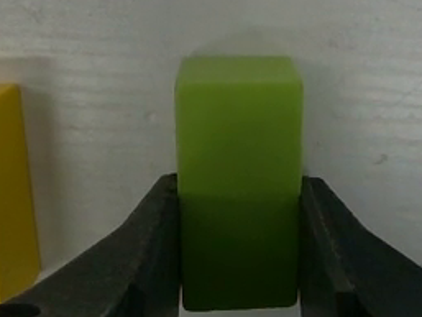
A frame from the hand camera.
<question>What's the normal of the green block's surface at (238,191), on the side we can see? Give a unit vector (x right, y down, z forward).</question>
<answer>x=-0.02, y=0.34, z=-0.94</answer>
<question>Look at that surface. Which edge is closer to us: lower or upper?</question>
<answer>the upper edge</answer>
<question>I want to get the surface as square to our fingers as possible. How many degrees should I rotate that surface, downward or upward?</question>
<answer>turn it downward by 35°</answer>
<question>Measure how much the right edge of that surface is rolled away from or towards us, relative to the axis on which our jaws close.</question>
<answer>away from us by 2°</answer>
